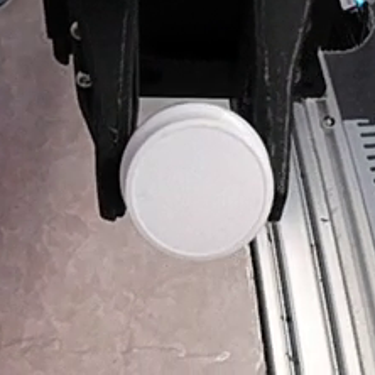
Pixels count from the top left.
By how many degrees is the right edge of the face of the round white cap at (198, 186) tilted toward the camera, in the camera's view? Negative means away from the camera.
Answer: -3
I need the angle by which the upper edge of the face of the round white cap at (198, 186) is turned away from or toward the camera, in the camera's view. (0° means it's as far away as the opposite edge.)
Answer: 12° toward
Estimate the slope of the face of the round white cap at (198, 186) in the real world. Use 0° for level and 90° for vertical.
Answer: 39°
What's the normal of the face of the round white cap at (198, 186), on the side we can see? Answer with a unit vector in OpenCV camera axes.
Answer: (0.03, 0.22, -0.98)
